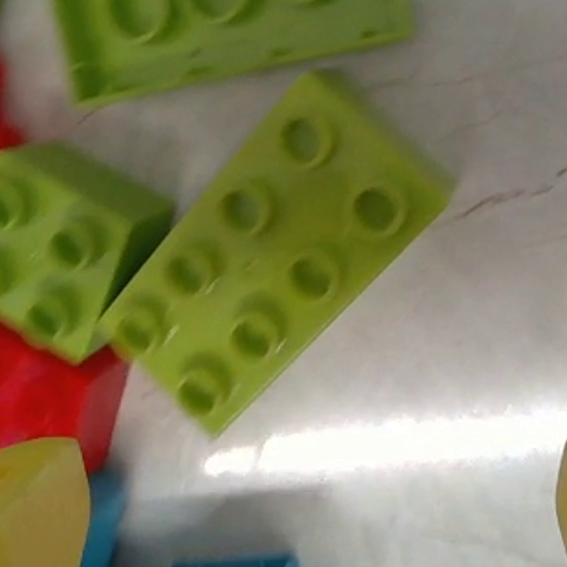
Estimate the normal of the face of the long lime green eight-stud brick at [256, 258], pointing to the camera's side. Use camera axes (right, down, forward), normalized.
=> x=-0.33, y=0.29, z=-0.90
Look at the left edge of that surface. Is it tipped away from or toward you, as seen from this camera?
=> away
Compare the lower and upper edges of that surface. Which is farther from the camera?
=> lower
